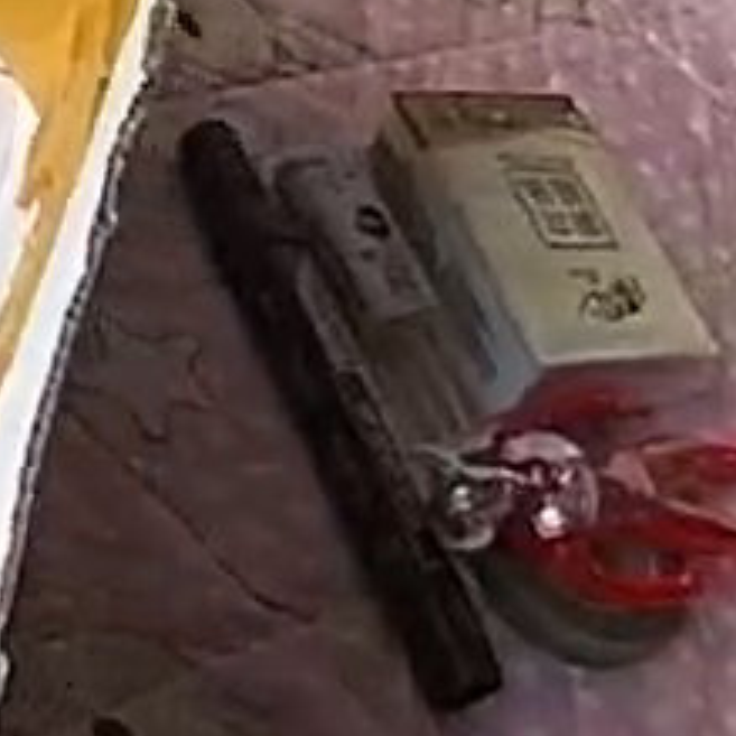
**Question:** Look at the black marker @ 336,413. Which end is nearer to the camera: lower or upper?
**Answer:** Lower.

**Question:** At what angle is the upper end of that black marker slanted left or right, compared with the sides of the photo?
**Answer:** 25 degrees left.

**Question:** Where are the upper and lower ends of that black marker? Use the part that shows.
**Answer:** 196,122 and 469,707

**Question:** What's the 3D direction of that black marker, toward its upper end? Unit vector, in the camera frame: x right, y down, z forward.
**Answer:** x=-0.39, y=-0.80, z=0.45

